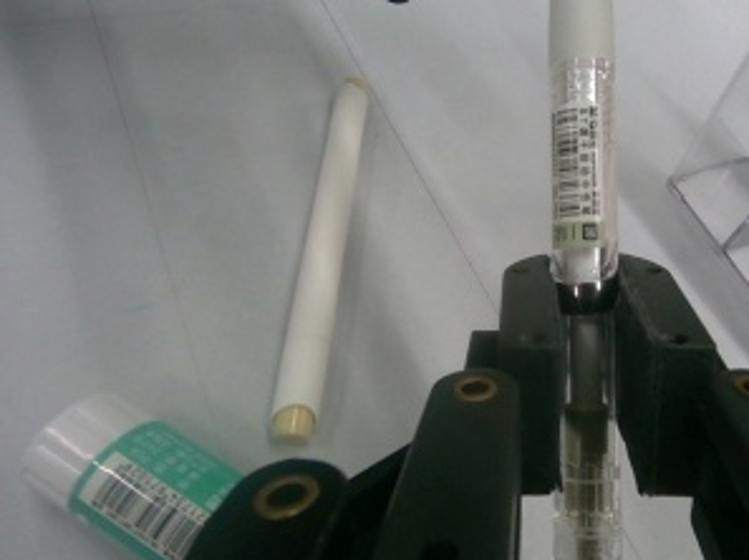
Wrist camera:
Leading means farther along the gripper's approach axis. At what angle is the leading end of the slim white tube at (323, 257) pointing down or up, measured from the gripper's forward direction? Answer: up by 38 degrees
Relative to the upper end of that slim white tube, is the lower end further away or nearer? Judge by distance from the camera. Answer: nearer
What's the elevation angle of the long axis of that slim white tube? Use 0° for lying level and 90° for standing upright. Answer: 1 degree
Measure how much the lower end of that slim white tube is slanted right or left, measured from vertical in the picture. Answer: left by 10 degrees
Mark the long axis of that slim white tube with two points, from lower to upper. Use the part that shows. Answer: (291, 441) and (355, 79)
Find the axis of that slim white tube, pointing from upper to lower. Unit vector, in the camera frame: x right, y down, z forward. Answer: x=-0.09, y=0.84, z=-0.54
